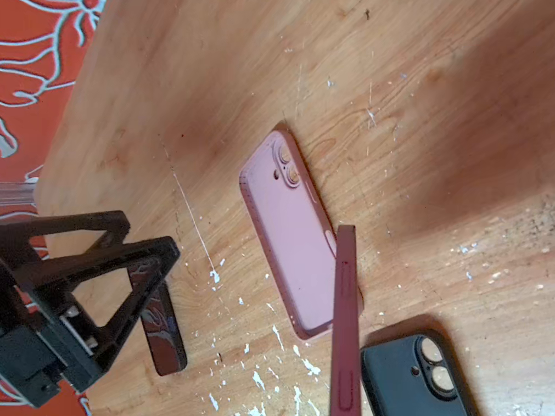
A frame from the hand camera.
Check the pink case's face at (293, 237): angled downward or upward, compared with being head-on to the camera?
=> Down.
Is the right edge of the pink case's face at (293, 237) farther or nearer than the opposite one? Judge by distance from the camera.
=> Nearer.
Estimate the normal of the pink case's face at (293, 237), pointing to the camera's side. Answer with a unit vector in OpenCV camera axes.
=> [-0.76, 0.08, -0.64]
